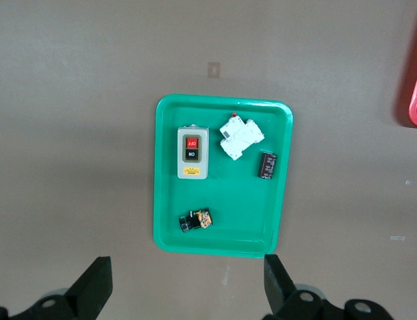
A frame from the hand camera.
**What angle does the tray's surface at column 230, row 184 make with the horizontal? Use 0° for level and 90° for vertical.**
0 deg

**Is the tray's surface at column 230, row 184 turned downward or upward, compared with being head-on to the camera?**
downward

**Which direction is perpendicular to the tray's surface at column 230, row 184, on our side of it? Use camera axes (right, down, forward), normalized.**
(-0.02, 0.21, -0.98)

